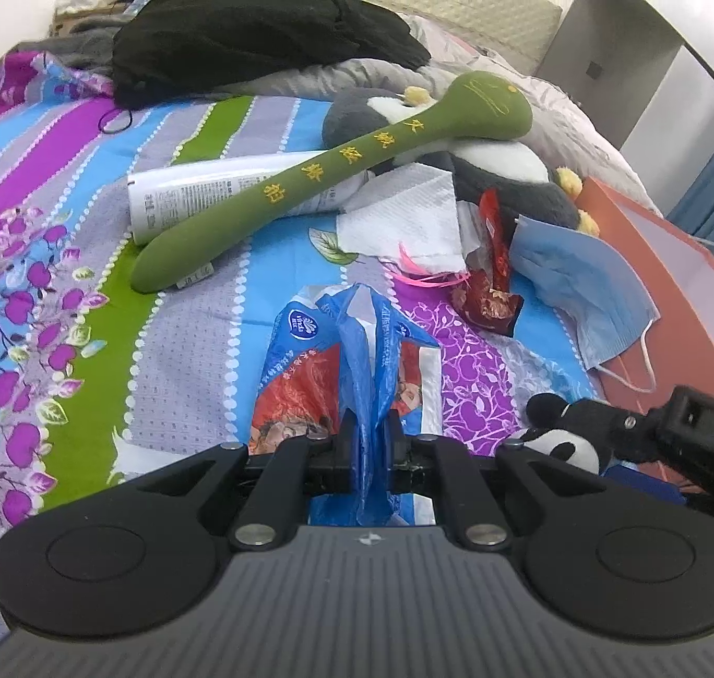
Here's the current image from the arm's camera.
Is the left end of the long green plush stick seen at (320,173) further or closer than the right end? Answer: closer
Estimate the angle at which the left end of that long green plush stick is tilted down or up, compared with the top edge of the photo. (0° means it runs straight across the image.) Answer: 27° down
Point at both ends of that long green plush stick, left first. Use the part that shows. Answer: (132,286) and (523,91)
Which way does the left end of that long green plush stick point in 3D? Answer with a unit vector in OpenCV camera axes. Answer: [-0.77, 0.57, -0.29]
